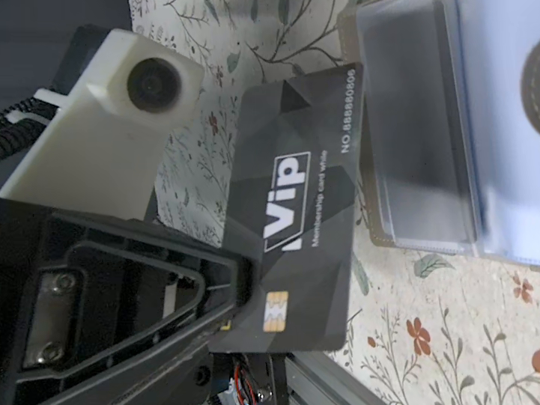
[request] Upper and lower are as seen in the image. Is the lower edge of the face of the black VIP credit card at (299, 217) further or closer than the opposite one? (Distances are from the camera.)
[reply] closer
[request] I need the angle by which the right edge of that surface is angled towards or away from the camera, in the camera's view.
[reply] towards by 45°
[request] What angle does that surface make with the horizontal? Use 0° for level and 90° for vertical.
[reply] 31°
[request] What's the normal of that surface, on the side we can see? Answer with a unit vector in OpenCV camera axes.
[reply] [-0.73, -0.21, -0.65]
